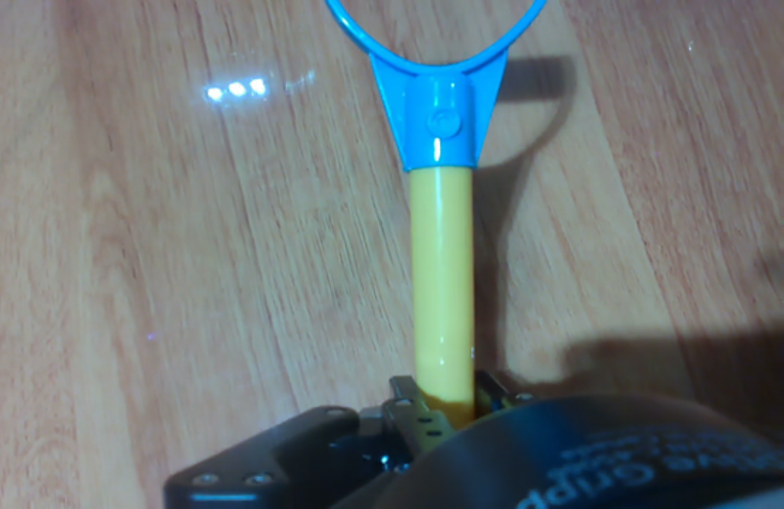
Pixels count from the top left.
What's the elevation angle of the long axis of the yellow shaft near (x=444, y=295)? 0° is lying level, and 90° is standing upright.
14°
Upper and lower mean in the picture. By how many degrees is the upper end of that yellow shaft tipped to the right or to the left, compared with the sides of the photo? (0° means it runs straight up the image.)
1° left
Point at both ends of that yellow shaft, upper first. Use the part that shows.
(x=442, y=167) and (x=447, y=427)
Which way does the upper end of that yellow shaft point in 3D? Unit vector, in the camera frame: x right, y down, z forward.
(-0.02, -1.00, 0.04)
